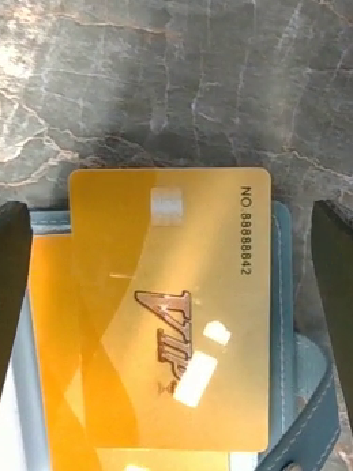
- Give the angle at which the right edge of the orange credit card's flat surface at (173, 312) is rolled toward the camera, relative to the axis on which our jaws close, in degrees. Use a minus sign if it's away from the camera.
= 3
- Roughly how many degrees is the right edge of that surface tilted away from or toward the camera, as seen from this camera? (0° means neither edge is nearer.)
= toward by 4°
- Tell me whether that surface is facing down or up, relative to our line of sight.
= down
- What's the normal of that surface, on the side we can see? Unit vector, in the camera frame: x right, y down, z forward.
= [-0.06, 0.38, -0.92]
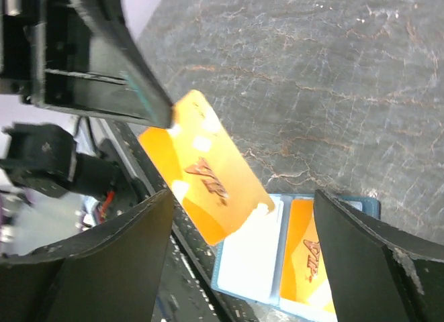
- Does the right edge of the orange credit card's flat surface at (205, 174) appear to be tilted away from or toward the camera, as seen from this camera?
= toward
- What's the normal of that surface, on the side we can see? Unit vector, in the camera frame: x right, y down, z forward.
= [-0.30, 0.13, -0.95]
